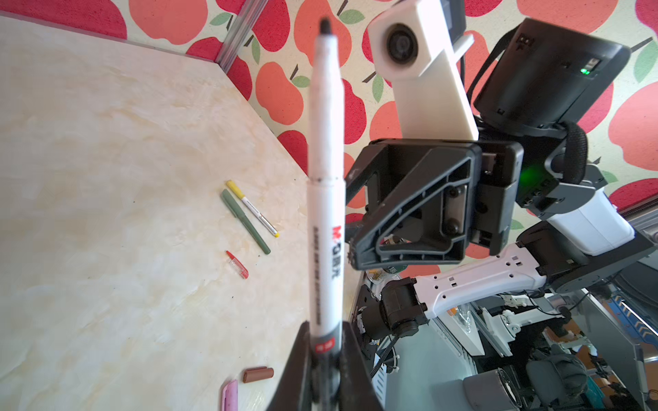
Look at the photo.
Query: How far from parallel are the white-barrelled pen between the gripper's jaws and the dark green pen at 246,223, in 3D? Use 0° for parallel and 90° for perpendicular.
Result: 41°
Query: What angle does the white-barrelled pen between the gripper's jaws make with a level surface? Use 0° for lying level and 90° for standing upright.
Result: 43°
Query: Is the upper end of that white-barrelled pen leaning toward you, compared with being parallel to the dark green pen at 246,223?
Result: yes
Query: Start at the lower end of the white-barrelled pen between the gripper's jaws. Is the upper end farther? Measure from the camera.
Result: no
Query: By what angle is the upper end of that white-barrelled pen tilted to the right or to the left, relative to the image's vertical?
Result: 0°
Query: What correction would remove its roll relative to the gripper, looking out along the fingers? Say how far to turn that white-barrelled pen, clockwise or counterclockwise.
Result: 0°
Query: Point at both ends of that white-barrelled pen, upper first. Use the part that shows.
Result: 326,18 and 325,410
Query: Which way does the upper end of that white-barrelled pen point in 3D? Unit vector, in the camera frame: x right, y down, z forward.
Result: (0.01, -0.94, -0.33)
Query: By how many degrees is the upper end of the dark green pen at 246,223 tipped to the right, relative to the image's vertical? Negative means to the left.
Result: -37
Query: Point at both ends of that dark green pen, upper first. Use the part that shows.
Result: 222,191 and 269,253
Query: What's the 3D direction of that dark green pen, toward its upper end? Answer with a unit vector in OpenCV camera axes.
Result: (-0.62, -0.78, -0.06)
